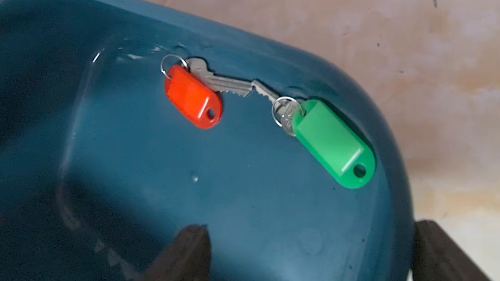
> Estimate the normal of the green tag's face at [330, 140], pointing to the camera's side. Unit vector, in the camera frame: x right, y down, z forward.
[-0.48, 0.03, -0.88]
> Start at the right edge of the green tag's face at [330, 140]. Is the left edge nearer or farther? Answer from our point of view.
farther
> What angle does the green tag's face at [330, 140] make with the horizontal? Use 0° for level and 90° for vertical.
3 degrees
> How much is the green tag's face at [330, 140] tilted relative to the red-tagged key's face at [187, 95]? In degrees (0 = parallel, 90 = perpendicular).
5 degrees
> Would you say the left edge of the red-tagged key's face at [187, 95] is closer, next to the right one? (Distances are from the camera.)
nope
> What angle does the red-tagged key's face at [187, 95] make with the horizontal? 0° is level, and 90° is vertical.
3 degrees
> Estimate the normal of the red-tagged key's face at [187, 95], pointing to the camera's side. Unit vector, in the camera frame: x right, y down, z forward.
[-0.53, 0.11, -0.84]
